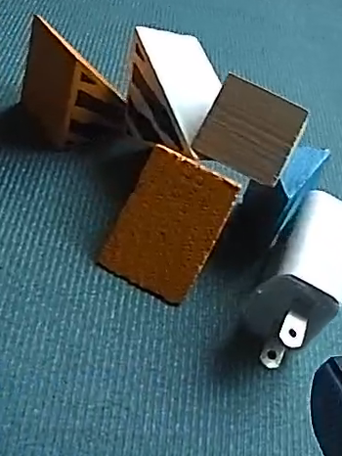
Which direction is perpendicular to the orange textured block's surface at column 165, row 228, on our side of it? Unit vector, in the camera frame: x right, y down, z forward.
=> x=-0.02, y=0.03, z=-1.00
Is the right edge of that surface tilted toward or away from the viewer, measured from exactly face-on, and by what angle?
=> 1 deg toward the viewer
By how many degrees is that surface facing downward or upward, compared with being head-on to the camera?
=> 2 deg downward
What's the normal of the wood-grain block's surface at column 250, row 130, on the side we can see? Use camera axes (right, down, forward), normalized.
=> x=-0.12, y=-0.09, z=-0.99
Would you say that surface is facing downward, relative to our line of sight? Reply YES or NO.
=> NO
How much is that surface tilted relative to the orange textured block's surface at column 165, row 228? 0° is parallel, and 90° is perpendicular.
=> 9 deg
